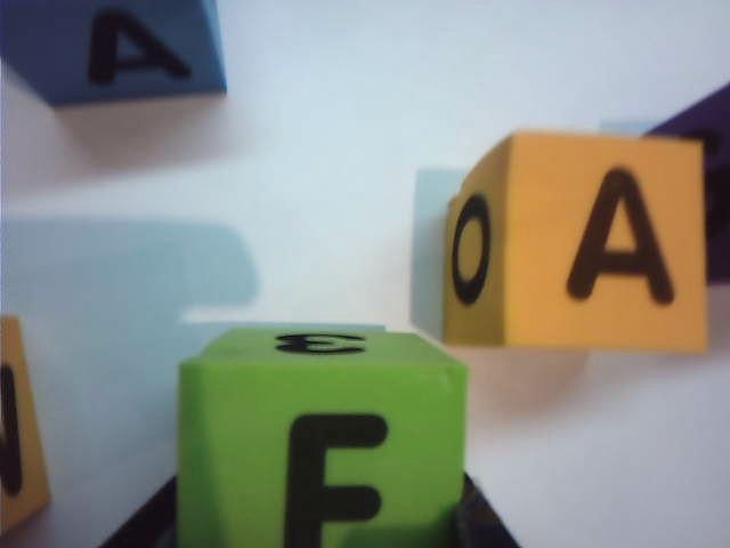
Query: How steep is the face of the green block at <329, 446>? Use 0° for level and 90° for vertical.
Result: 5 degrees
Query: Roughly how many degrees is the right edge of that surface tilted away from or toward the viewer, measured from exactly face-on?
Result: Away from the viewer by 2 degrees
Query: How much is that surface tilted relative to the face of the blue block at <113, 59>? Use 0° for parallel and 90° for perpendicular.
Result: 85 degrees
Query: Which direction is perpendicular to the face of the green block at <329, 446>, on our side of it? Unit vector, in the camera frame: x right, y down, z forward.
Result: [0.10, -0.03, -0.99]
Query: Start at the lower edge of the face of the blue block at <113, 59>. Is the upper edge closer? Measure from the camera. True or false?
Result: True
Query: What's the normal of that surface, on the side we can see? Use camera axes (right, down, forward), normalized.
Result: [0.18, 0.98, -0.10]
